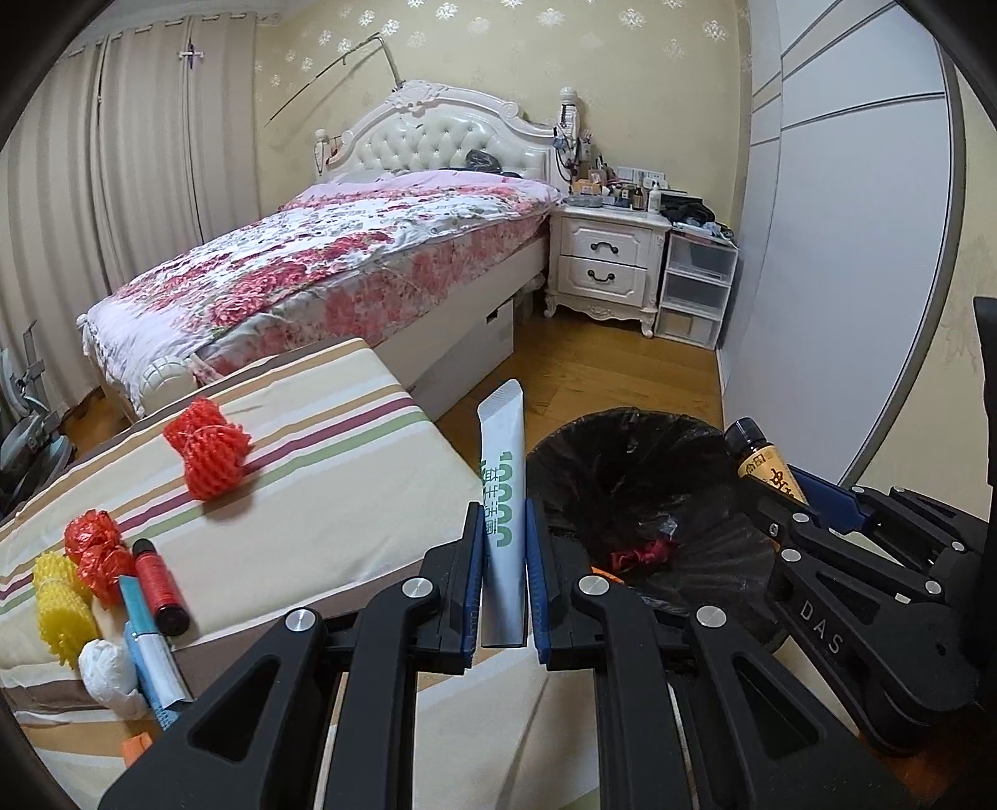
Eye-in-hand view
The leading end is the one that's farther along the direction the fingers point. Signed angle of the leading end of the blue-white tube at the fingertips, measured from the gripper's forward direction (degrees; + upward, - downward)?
38
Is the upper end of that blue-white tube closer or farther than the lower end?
Farther.
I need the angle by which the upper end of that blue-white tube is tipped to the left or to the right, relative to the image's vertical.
0 degrees.
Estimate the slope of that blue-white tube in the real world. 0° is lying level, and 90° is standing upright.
13 degrees.
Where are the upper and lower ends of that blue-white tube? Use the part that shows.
(505, 379) and (505, 647)
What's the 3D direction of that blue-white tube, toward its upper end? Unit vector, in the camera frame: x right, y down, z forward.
(0.01, -0.78, 0.63)
